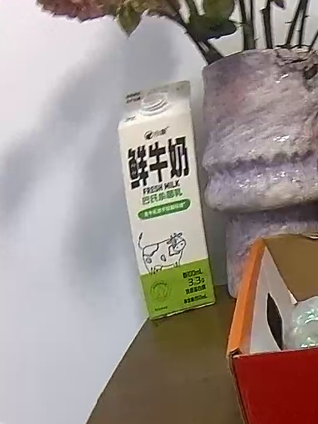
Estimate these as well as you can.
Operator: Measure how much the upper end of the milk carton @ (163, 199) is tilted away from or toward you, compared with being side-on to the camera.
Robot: toward me by 4°
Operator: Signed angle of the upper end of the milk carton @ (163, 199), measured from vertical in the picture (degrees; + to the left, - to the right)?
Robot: 7
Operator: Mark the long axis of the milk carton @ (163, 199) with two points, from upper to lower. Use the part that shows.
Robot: (154, 86) and (181, 313)
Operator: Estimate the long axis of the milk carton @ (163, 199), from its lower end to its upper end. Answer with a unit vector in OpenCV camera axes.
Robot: [-0.19, -0.98, -0.09]
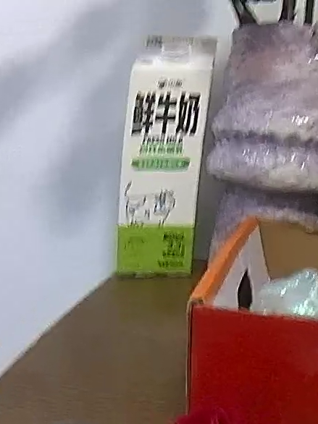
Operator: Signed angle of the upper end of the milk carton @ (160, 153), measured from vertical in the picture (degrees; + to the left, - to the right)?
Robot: -7
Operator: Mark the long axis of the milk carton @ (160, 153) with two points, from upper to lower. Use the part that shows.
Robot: (178, 35) and (150, 274)
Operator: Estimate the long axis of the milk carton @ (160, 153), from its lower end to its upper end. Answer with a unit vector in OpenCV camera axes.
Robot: [0.04, -0.99, -0.15]
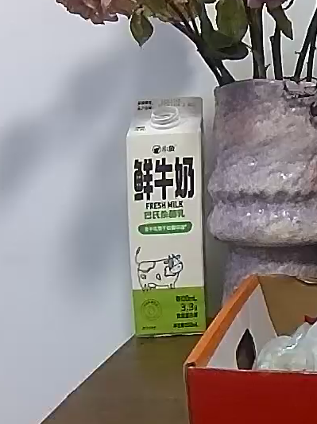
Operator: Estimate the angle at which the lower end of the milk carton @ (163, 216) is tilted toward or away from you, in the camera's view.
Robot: away from me by 5°
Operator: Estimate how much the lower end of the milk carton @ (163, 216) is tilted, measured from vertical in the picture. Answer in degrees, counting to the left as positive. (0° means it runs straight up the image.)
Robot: -2
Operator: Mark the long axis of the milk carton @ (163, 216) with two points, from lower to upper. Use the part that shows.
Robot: (171, 335) and (161, 98)
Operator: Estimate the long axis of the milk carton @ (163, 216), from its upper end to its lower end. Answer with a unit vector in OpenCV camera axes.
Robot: [0.06, 1.00, 0.07]
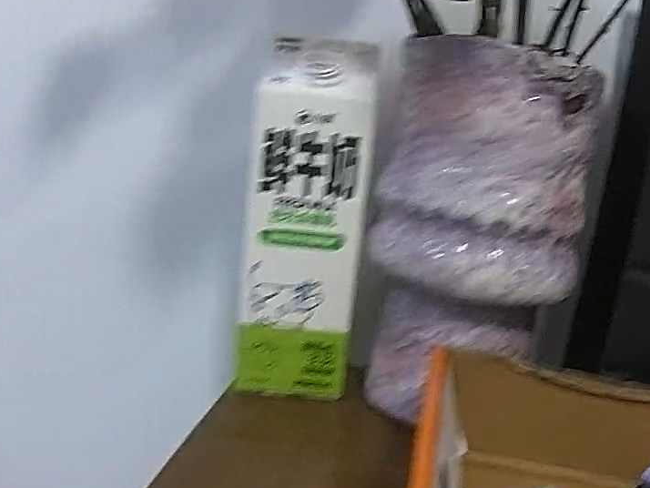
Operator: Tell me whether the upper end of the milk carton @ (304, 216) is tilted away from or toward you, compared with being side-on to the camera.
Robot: toward me
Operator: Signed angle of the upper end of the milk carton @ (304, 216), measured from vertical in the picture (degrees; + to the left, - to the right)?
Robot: -6
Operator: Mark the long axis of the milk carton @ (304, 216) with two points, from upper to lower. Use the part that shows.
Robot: (325, 39) and (289, 395)
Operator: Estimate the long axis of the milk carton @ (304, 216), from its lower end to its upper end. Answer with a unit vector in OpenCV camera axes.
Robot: [0.10, -0.98, -0.19]
